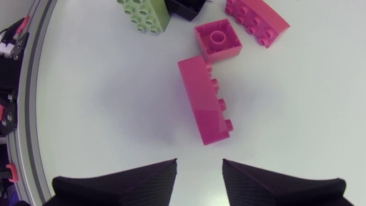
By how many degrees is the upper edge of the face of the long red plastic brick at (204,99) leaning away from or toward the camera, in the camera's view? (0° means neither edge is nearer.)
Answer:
7 degrees away
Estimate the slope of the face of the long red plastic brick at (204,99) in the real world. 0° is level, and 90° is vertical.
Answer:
2 degrees
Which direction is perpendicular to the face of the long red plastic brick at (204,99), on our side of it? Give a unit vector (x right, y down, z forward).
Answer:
[-0.14, -0.10, -0.99]
